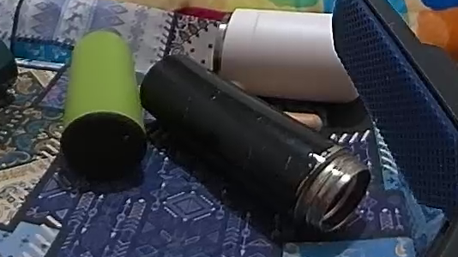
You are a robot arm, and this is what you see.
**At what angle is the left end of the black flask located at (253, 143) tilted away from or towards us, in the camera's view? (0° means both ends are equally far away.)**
Away by 35°

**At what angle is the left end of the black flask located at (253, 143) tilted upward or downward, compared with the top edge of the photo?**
Up by 34°

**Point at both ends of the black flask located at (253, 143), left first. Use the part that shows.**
(150, 68) and (359, 211)

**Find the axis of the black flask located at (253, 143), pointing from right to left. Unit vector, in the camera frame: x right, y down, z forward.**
x=-0.65, y=-0.49, z=0.58

